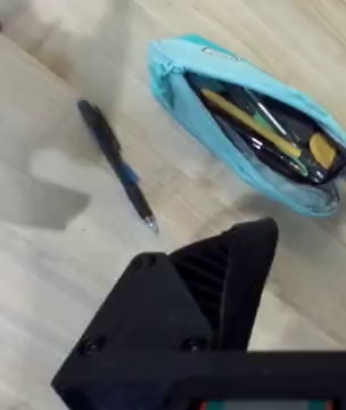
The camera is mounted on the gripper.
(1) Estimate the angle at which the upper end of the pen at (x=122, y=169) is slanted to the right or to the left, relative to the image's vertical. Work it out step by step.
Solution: Ends: upper (x=84, y=99); lower (x=156, y=233)
Result: left by 28 degrees
